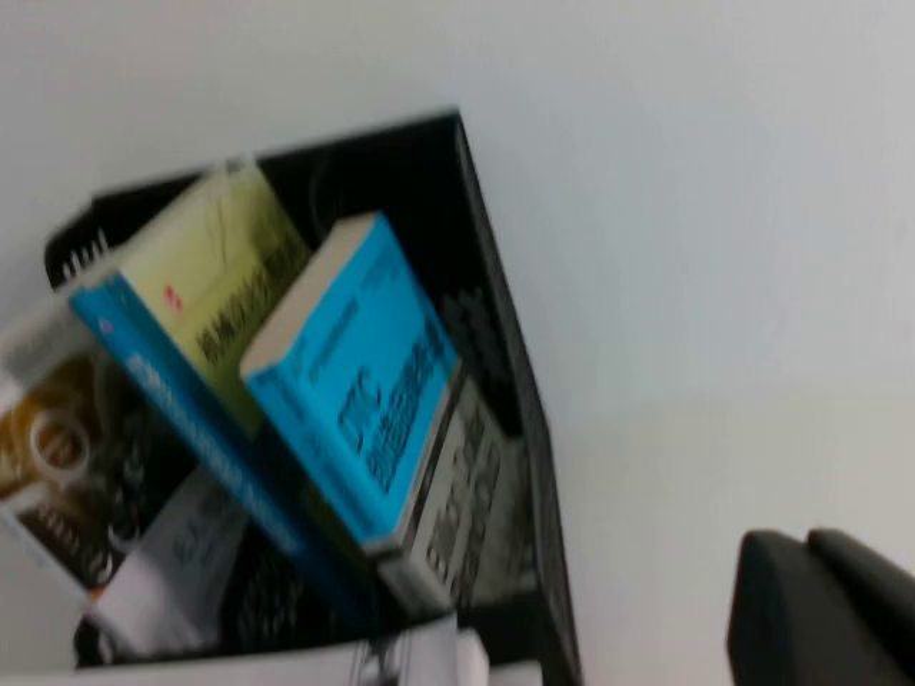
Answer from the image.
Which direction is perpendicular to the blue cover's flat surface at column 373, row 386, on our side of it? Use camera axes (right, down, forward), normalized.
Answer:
[0.89, -0.29, -0.34]
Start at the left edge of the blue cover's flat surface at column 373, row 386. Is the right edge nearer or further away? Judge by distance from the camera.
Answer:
Further away.
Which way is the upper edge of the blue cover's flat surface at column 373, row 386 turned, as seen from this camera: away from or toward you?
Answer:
Away from me.
